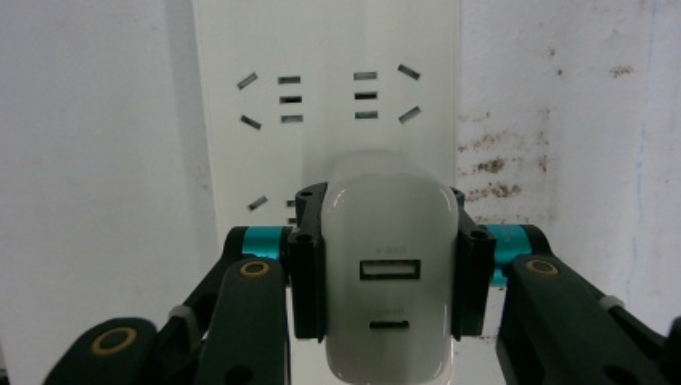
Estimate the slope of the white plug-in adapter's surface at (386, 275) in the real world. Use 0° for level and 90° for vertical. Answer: 3 degrees
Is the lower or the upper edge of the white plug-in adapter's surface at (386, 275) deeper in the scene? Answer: the lower edge
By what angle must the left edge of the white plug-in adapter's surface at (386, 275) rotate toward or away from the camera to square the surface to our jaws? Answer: turn it 1 degree toward the camera
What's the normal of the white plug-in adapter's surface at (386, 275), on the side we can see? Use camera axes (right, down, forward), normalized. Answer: (-0.02, 0.19, -0.98)
